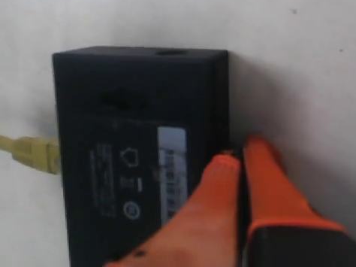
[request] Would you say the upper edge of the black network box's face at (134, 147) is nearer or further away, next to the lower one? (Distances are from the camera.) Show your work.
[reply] Normal (right, down, forward): [-0.48, 0.30, -0.83]
Result: nearer
